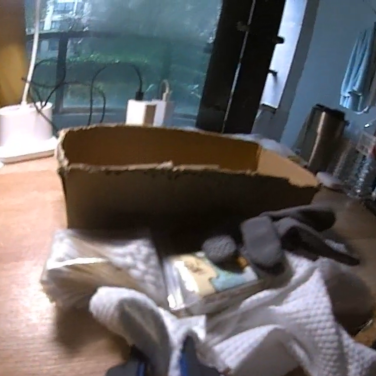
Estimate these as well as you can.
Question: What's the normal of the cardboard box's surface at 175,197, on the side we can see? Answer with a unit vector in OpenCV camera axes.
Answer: x=0.33, y=0.57, z=-0.75

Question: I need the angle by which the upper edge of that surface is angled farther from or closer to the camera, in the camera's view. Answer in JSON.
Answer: {"direction": "closer", "degrees": 38}

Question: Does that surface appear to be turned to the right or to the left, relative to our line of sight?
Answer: right

